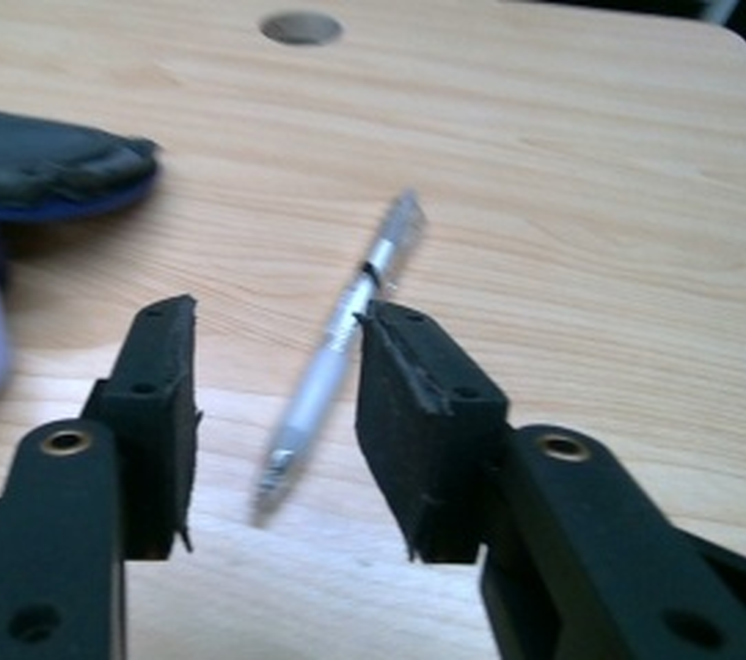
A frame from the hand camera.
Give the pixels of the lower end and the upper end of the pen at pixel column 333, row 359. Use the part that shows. column 253, row 523 and column 415, row 192
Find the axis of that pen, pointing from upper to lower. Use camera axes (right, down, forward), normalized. (-0.30, 0.68, -0.67)
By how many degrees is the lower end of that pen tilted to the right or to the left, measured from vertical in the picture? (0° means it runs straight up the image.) To the left by 26 degrees.
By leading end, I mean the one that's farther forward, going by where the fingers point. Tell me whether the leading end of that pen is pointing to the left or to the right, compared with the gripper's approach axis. To the right.
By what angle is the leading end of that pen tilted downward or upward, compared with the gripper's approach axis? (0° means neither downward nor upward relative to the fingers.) Upward by 31 degrees.
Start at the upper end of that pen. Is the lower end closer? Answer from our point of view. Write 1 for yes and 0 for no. 1
